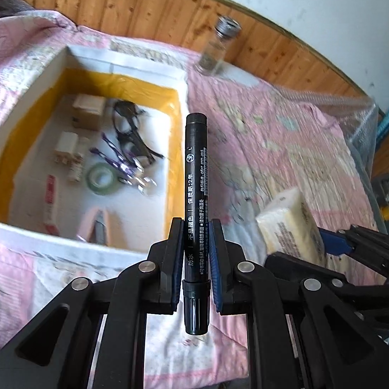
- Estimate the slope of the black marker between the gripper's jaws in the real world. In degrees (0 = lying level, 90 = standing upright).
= 18°.
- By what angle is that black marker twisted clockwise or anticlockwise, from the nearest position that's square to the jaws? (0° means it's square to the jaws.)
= 0°.
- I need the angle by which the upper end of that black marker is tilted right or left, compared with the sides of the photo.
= 0°.
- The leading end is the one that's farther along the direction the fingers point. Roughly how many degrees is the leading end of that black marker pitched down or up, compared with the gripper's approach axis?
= Up by 58°.
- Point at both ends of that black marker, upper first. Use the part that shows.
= 195,112 and 196,334
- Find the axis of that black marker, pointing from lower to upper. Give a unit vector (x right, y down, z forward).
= [0.00, -0.98, 0.18]
